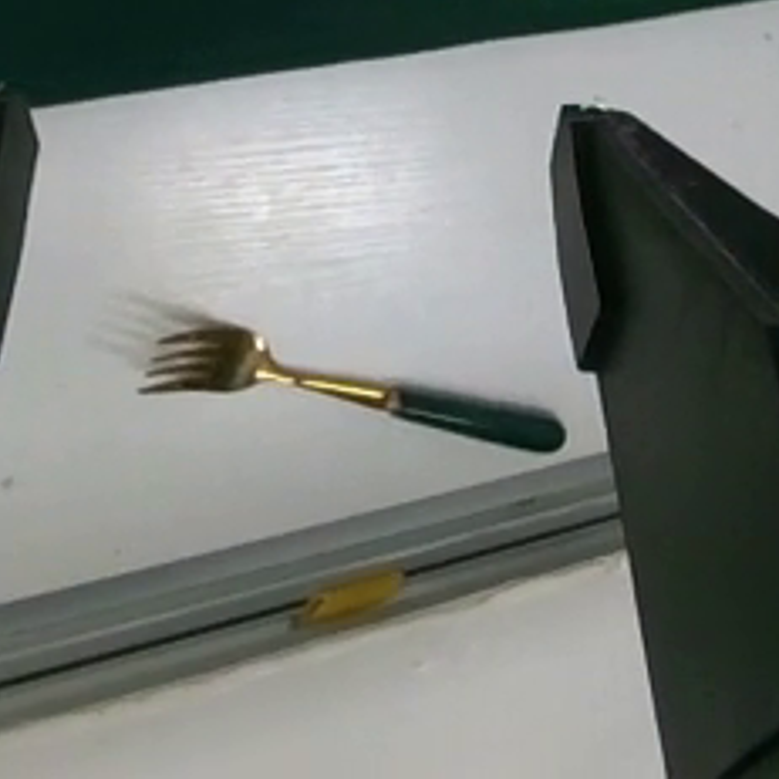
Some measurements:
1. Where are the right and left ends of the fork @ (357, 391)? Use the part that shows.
(564, 439) and (154, 343)
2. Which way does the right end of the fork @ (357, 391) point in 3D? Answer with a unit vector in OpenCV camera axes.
[0.82, 0.18, 0.54]
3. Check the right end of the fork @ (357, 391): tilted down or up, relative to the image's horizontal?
down
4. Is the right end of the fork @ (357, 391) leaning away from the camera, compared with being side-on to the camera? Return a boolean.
true
